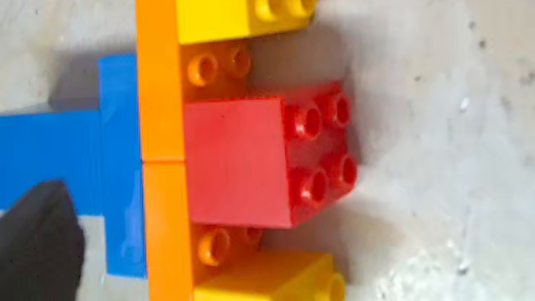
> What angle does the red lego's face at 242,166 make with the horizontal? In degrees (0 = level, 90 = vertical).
3 degrees
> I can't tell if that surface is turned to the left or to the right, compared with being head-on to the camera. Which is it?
Left
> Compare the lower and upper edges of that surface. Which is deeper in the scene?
Lower
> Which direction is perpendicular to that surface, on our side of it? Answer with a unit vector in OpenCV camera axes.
(-0.57, 0.22, -0.79)
